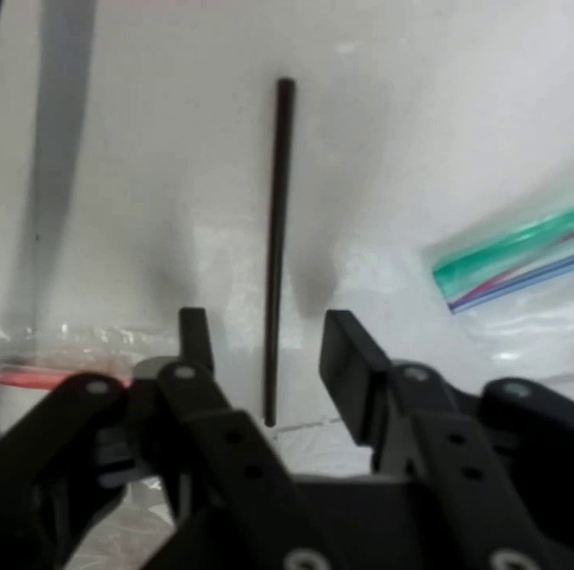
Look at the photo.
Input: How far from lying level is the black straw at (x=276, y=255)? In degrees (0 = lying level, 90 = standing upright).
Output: 0°
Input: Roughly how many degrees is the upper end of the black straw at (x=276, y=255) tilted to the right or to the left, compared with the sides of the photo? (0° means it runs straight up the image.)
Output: 3° to the right
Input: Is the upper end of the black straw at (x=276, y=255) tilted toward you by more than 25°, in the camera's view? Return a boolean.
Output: true
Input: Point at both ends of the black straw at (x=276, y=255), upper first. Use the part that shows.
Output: (x=285, y=77) and (x=267, y=426)
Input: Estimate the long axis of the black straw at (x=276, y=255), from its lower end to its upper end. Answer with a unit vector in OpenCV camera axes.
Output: [0.05, -0.79, -0.61]
